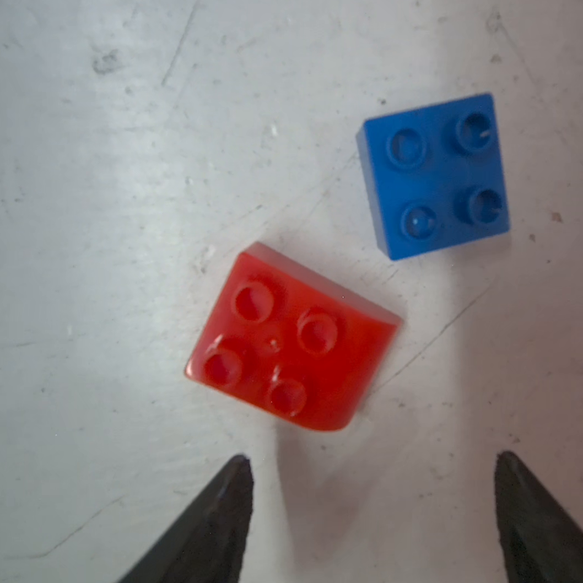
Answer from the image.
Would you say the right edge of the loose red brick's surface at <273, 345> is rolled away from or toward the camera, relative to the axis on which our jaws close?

away from the camera

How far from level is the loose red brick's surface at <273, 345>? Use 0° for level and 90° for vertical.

2 deg

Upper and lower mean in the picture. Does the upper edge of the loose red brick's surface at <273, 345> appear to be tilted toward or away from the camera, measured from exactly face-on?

toward the camera

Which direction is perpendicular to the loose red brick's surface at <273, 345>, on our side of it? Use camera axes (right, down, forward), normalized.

(-0.04, 0.24, -0.97)

